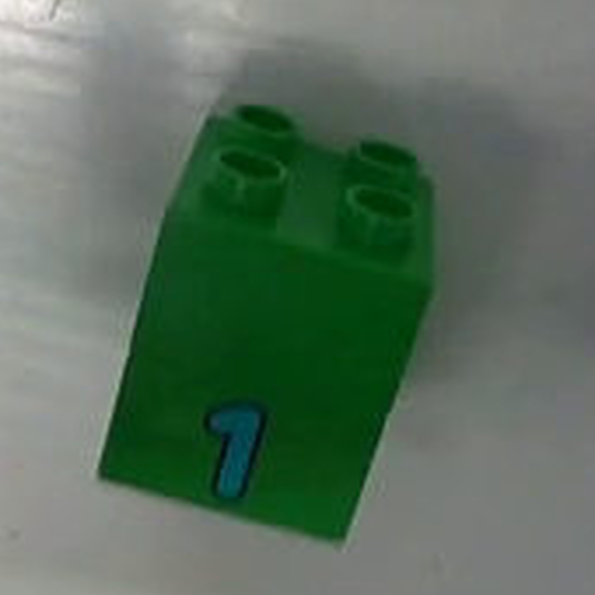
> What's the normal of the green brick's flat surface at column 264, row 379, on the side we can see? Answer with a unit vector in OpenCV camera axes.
[-0.09, 0.43, -0.90]
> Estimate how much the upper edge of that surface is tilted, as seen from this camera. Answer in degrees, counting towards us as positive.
29
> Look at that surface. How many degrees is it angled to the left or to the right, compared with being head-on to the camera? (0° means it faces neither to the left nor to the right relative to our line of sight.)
7 deg left
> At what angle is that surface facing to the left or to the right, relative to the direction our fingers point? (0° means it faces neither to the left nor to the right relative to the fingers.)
3 deg left
